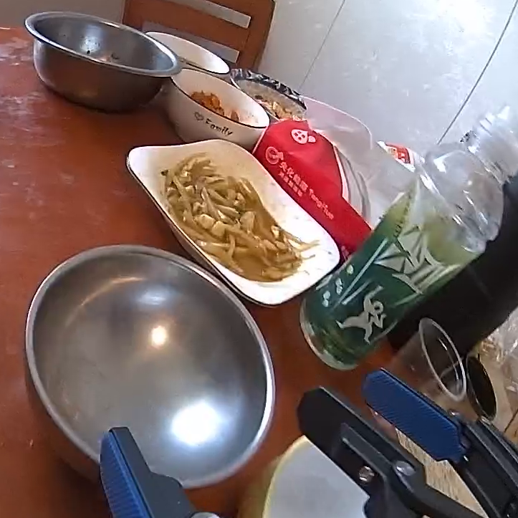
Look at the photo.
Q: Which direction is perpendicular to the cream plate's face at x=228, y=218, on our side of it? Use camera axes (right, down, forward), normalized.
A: [0.56, -0.62, -0.55]
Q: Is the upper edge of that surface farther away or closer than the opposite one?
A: farther away
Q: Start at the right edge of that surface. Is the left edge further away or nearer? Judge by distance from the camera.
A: nearer
